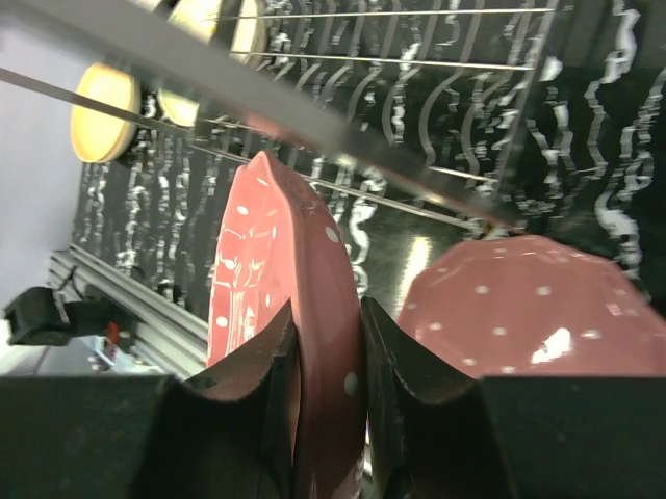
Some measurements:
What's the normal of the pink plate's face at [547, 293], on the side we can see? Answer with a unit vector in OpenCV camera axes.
(-0.50, 0.08, -0.86)

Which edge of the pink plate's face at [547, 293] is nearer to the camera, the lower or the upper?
upper

